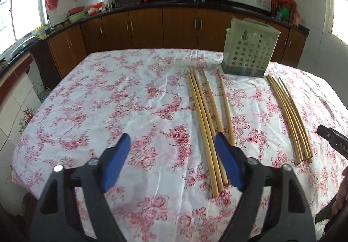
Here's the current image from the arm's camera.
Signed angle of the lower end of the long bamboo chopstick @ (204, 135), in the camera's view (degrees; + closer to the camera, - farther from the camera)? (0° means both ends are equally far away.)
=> 38
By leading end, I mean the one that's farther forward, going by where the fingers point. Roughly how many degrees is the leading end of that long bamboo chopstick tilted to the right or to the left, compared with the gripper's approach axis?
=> To the left by 3°
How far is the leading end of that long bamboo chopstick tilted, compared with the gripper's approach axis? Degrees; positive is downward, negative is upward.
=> -28
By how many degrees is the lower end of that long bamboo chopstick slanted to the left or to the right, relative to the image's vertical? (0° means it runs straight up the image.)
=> To the right by 13°
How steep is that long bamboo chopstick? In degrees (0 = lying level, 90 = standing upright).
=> 0°
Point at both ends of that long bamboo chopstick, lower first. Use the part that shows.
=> (216, 197) and (188, 73)
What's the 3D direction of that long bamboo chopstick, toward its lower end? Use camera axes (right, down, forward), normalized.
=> (0.06, 0.79, -0.61)
